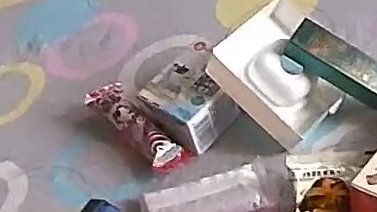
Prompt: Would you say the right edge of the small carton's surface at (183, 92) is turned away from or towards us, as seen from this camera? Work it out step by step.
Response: Normal (right, down, forward): [-0.22, -0.69, -0.69]
Result: towards us

